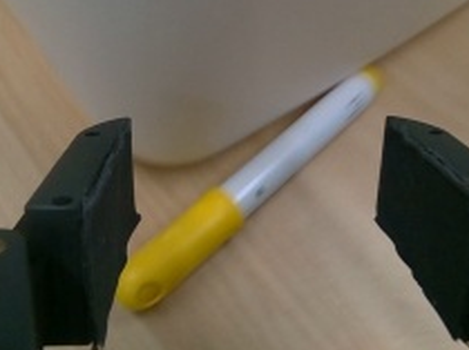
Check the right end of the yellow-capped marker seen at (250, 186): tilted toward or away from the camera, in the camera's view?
away from the camera
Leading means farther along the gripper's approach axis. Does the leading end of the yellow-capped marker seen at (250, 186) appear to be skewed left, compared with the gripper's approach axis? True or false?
false
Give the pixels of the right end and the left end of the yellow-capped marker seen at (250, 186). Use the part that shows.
(376, 70) and (121, 304)
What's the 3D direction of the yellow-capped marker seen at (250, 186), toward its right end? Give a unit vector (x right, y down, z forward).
x=0.69, y=-0.61, z=0.38
